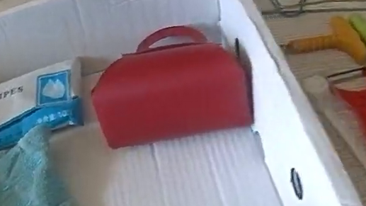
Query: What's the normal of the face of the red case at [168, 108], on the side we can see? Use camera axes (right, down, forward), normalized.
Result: [0.01, 0.53, -0.85]
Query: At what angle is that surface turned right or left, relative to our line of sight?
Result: 1 deg left.
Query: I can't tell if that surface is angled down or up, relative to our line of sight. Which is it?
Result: Down.
